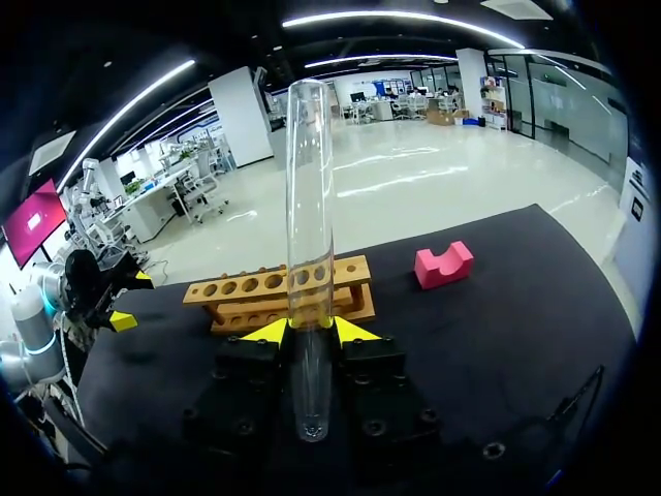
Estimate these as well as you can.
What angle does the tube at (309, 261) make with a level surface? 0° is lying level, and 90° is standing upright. 54°
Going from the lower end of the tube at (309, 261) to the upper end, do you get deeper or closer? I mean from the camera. Closer
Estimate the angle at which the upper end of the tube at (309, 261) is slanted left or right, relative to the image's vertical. 0°
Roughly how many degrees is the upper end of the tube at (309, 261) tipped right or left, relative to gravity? Right by 24°
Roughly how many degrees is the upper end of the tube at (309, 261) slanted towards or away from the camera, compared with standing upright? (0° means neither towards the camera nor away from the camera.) Away from the camera by 30°
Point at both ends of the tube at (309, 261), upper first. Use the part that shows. (311, 80) and (312, 441)
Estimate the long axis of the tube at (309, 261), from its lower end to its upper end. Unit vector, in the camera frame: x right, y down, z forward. x=0.00, y=-1.00, z=-0.07
